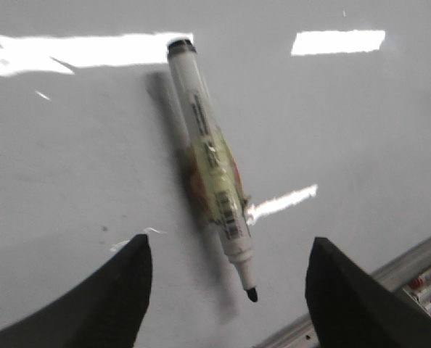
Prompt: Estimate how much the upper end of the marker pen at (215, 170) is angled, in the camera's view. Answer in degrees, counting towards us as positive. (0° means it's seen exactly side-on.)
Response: 0

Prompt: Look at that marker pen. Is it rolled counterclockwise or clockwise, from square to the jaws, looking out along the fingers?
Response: CCW

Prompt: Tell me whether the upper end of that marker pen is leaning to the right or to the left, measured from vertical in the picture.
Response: left

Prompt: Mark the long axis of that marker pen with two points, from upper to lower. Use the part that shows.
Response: (175, 41) and (255, 301)

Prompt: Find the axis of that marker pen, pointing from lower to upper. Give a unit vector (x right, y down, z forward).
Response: x=-0.30, y=-0.96, z=-0.01

